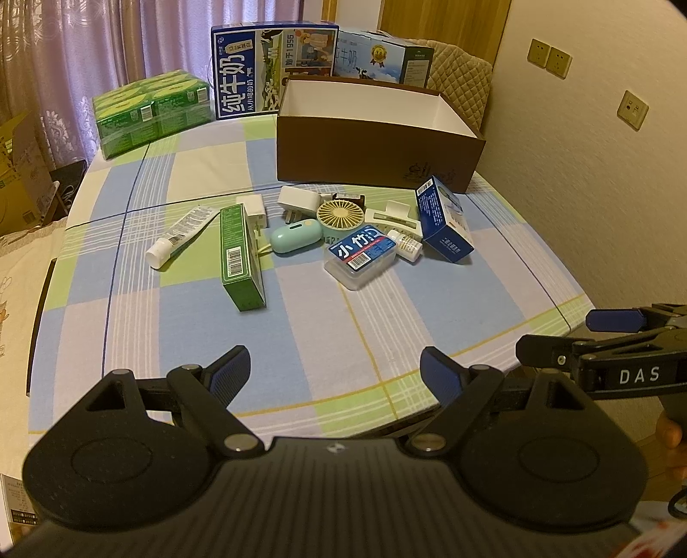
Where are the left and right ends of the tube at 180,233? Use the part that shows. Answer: 147,263 and 214,204
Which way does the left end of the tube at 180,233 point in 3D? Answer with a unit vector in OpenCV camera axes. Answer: [-0.20, 0.59, -0.78]
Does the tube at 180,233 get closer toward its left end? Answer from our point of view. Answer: yes
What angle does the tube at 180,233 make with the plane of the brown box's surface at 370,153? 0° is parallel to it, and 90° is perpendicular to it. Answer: 68°
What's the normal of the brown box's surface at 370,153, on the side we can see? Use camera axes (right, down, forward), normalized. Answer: [0.07, 0.79, -0.61]
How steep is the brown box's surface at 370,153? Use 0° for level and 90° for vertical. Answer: 89°
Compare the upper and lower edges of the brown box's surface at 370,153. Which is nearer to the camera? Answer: the upper edge
